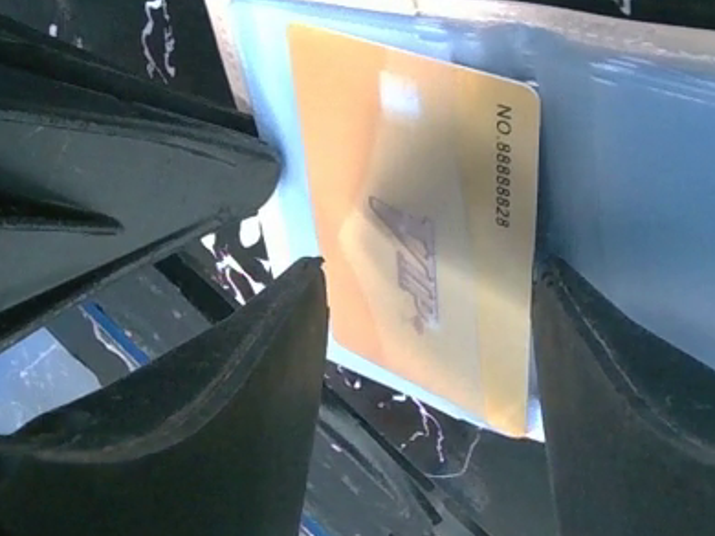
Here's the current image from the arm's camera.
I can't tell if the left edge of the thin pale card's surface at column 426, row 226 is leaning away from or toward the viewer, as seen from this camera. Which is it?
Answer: Away.
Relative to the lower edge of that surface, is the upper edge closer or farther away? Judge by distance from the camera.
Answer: Closer.
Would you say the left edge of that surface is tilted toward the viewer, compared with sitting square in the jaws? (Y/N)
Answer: N
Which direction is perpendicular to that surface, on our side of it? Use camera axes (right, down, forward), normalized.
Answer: [-0.62, 0.55, -0.56]
